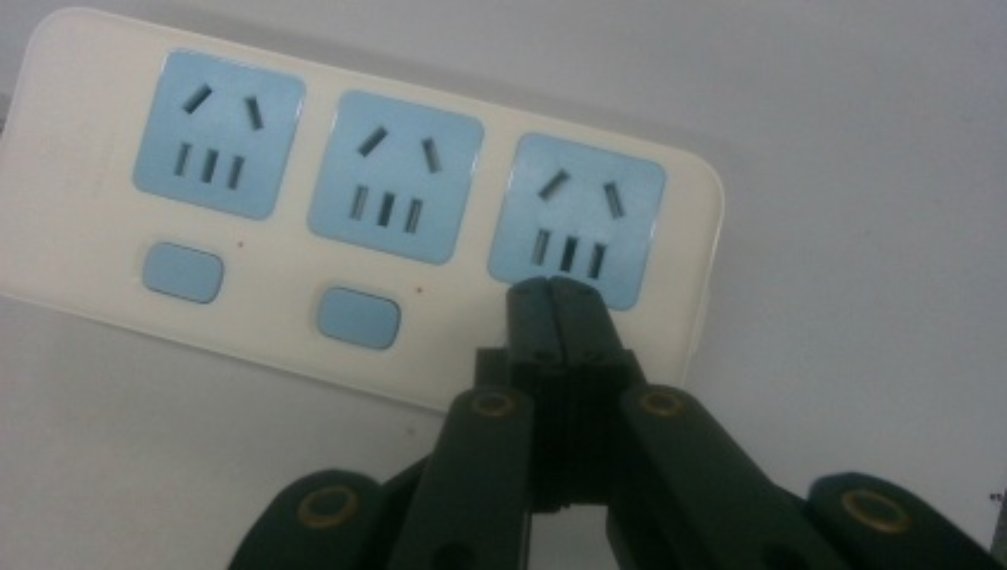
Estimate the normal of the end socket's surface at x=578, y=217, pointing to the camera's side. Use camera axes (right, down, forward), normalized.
x=-0.01, y=-0.04, z=-1.00

